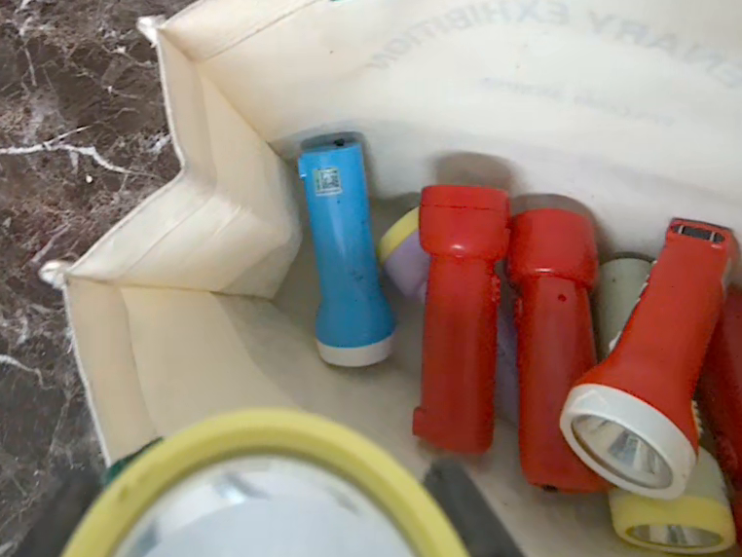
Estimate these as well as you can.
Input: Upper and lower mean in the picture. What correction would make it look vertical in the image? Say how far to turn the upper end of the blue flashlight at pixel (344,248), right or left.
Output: turn it 8° right
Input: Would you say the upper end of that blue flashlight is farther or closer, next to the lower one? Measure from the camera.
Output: closer
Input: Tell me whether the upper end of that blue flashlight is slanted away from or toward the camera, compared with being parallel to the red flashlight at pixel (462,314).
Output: toward the camera
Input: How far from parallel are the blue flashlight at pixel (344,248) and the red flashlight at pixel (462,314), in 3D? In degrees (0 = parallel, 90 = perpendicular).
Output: 18°
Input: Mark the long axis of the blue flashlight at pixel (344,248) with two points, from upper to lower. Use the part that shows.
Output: (329,137) and (360,366)
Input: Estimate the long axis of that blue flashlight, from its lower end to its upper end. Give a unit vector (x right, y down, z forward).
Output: [-0.12, -0.95, -0.27]
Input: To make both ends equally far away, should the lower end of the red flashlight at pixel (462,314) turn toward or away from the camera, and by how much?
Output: turn it 6° toward the camera
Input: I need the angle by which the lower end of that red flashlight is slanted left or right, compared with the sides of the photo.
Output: 4° left
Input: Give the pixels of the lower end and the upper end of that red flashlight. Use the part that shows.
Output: (452,452) and (471,186)
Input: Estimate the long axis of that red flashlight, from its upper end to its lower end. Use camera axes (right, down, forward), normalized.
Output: [-0.11, 0.99, 0.07]
